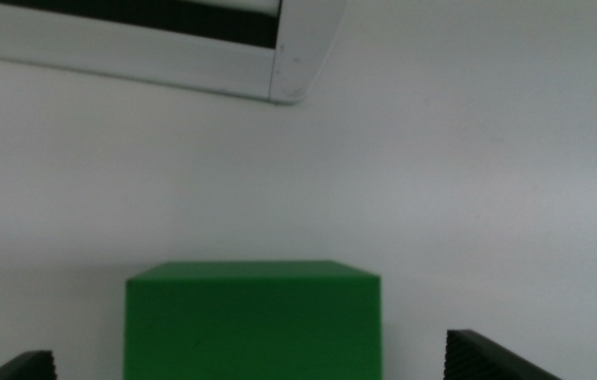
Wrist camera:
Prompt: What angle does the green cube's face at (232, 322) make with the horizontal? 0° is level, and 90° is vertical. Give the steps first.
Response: Normal (right, down, forward): x=0.13, y=-0.04, z=-0.99
Up: x=0.08, y=-0.02, z=-1.00
Result: 3 degrees.

